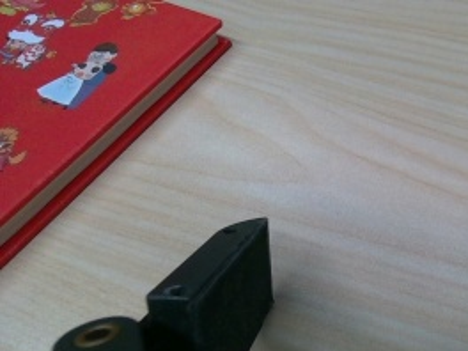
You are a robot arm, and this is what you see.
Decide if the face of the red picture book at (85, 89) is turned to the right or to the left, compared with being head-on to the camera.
Left
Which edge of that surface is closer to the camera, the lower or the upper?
The lower edge
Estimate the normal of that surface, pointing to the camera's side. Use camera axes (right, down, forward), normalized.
[-0.28, -0.57, -0.78]
